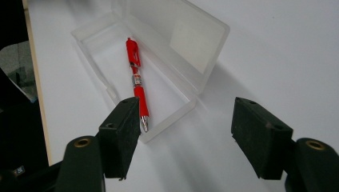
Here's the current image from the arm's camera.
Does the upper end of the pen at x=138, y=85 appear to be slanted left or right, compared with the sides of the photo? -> left
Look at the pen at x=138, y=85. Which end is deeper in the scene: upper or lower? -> upper
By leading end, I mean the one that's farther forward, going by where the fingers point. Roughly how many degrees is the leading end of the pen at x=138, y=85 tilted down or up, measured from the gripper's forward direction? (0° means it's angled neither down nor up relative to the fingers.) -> 39° up
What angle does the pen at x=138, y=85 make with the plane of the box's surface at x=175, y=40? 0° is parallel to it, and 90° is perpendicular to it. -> 19°
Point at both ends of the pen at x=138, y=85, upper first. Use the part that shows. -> x=129, y=37 and x=147, y=131
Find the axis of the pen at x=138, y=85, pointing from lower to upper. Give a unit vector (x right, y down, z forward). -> (-0.24, -0.82, 0.52)
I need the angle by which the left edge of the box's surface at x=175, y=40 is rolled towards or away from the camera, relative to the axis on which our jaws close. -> 53° away
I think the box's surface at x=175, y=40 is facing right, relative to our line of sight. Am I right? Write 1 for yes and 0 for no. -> 0
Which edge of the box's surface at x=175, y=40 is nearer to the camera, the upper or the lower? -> upper
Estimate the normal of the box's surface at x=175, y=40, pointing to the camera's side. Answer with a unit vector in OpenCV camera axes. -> (-0.79, 0.28, -0.54)
